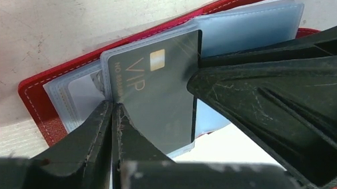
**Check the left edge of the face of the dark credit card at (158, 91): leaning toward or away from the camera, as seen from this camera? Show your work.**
Normal (right, down, forward): (0.51, 0.55, -0.66)
Result: toward the camera

